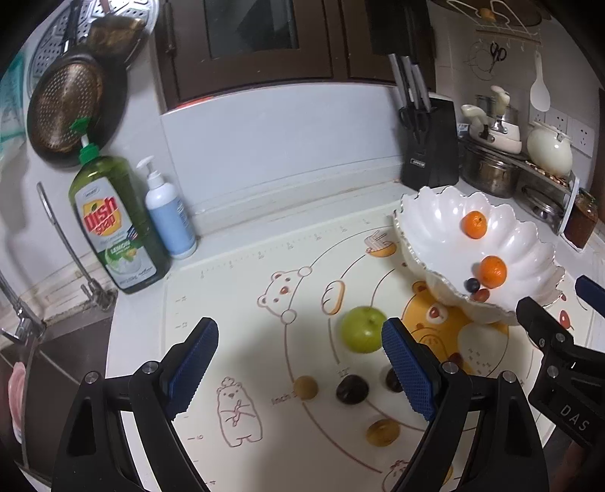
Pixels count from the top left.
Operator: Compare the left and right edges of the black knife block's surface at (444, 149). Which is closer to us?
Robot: Left.
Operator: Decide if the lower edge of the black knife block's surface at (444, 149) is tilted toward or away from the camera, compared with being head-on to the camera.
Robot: Away.
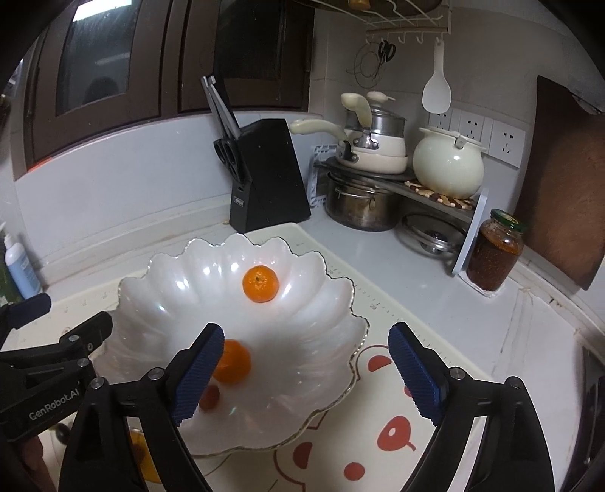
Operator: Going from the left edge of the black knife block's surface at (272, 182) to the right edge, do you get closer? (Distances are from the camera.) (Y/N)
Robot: N
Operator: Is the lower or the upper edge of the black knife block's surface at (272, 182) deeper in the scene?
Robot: Lower.
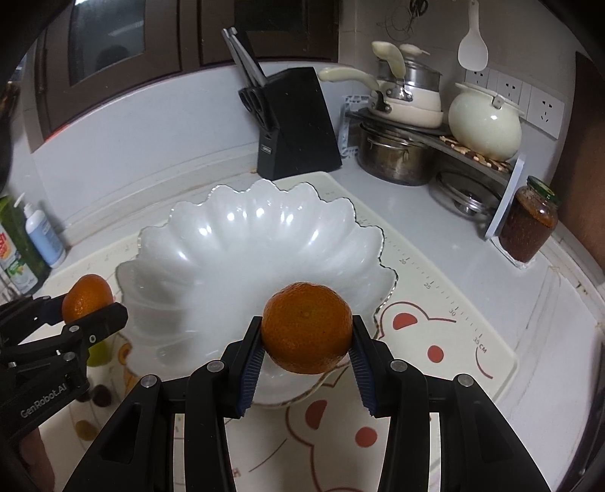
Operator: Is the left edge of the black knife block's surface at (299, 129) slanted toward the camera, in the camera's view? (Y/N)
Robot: Y
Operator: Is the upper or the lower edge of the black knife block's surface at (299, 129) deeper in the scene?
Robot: Lower.
